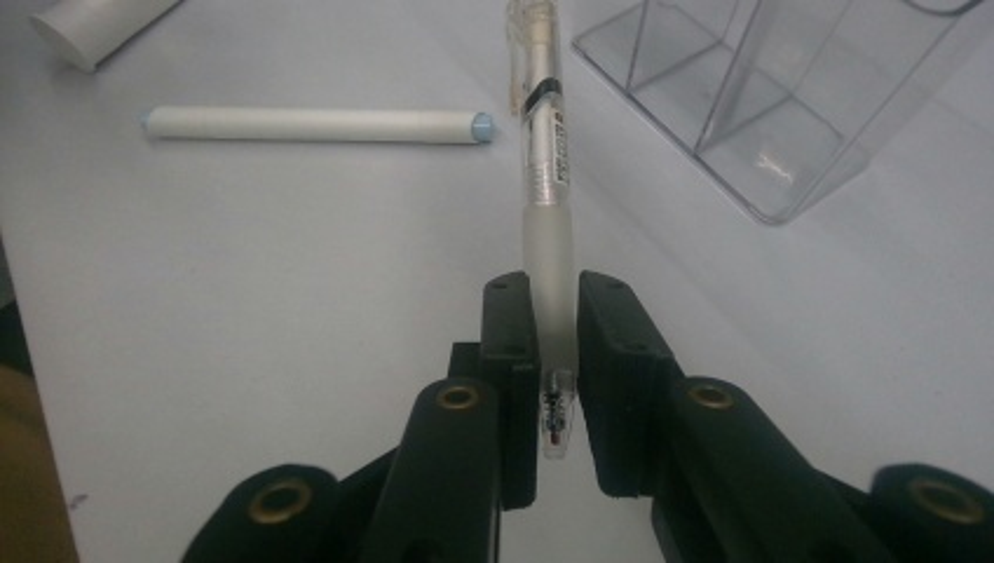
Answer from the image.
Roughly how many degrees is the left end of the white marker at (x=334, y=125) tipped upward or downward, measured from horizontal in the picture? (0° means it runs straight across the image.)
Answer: 1° up
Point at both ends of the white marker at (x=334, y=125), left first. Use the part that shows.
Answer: (x=144, y=123) and (x=493, y=128)
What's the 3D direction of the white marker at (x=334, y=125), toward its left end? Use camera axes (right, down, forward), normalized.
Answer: (-1.00, -0.04, 0.06)
